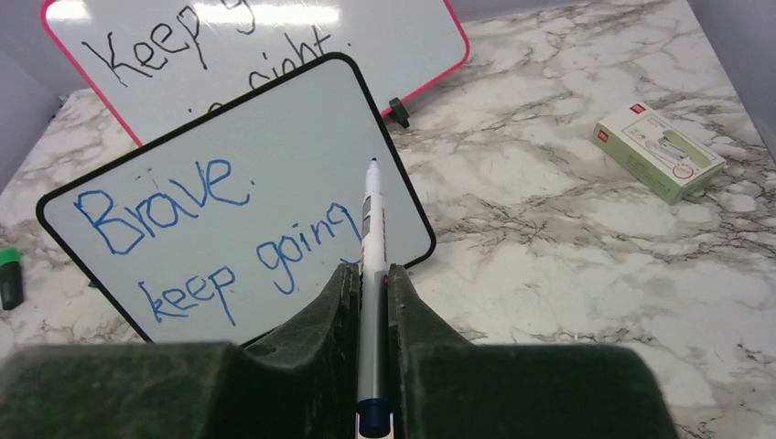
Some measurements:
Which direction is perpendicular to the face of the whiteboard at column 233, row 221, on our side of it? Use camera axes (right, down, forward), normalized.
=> x=0.14, y=0.33, z=-0.93
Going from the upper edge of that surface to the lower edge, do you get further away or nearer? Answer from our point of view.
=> Further away.
